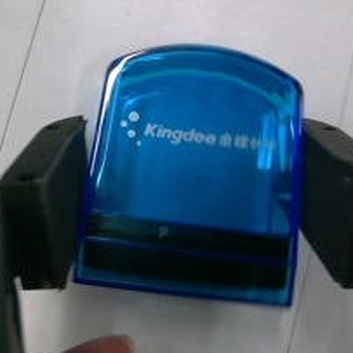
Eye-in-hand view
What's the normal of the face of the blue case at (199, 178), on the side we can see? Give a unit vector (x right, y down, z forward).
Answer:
[0.06, -0.13, -0.99]
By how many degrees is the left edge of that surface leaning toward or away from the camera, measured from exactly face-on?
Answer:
7° toward
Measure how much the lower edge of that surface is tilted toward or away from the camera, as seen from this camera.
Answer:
7° toward
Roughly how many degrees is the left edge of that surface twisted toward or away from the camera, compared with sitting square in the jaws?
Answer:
1° toward
